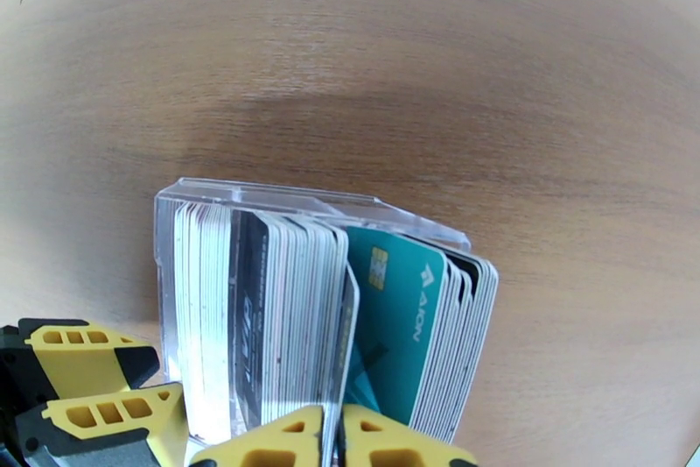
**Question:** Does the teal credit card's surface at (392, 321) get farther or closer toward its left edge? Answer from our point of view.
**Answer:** Farther

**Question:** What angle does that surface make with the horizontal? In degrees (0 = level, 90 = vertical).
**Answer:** 56°

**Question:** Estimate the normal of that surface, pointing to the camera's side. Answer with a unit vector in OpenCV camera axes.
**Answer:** (-0.84, -0.05, -0.53)

